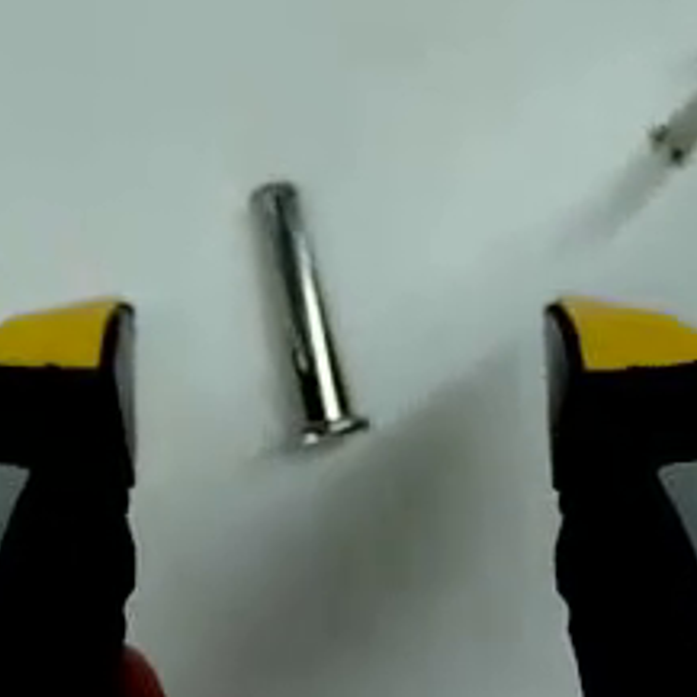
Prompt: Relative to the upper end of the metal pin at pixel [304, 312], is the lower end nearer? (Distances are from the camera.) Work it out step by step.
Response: Ends: lower [335, 440]; upper [275, 183]
Axis, upper to lower (right, down, forward): (0.24, 0.96, -0.15)
Result: Yes

